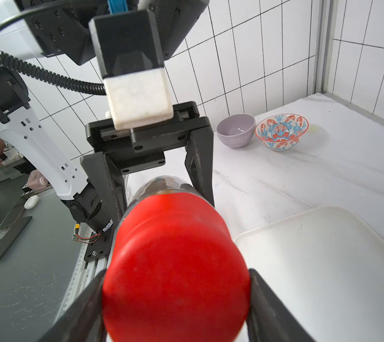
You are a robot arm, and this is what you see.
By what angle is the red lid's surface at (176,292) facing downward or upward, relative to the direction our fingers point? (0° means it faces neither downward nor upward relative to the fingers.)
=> Up by 20°.
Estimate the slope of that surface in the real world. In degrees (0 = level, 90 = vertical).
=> 62°.
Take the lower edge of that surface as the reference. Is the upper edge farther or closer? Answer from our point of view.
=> Closer.
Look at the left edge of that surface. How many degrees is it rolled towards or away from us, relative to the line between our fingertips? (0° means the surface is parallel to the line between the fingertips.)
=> Towards by 6°.
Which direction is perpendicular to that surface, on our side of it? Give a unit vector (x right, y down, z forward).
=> x=0.18, y=0.11, z=-0.98
